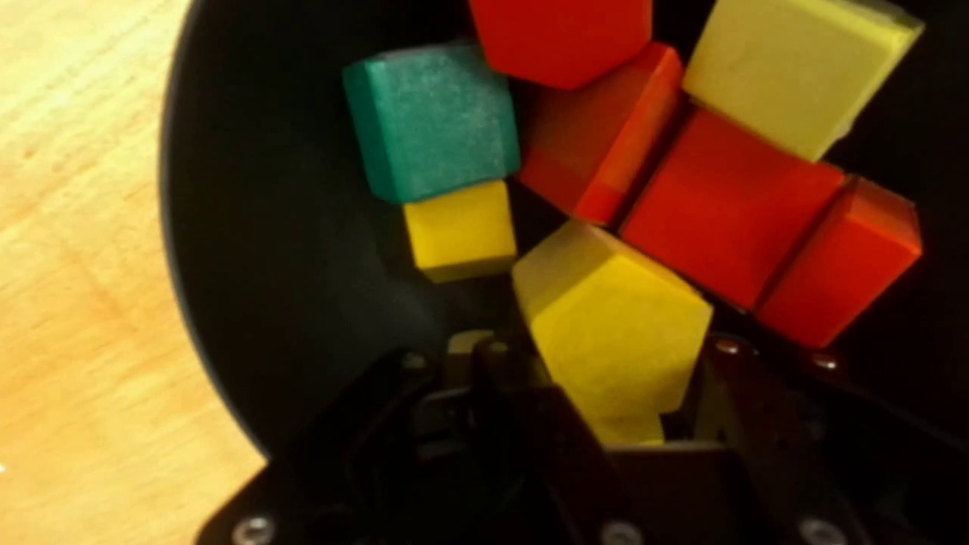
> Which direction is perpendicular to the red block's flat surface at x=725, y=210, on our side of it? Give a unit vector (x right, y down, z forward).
(-0.25, 0.35, -0.90)
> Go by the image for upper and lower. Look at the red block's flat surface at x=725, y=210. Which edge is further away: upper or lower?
Lower
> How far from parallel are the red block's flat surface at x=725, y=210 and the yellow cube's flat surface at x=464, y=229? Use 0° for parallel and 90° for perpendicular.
21°
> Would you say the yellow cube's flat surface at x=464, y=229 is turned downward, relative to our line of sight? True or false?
True
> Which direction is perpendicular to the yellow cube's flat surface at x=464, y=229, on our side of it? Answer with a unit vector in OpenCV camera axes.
(0.12, 0.33, -0.94)
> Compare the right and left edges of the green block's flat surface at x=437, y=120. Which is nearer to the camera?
Left
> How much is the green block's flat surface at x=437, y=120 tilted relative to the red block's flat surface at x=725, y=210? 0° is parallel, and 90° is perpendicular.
34°
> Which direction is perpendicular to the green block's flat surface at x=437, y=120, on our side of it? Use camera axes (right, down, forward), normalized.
(0.33, 0.30, -0.90)
